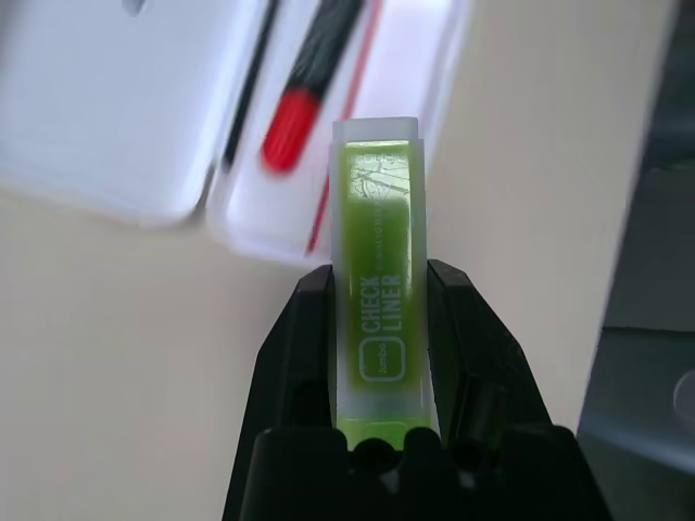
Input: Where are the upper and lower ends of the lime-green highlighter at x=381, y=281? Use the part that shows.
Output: x=374, y=118 and x=387, y=448
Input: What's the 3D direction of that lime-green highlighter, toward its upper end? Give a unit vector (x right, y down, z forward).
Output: [-0.04, -1.00, 0.00]
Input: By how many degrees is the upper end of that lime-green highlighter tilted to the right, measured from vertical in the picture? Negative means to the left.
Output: -2
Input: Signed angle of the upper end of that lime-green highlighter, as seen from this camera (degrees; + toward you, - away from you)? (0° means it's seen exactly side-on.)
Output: 3
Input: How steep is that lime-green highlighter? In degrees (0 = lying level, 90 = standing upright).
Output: 7°
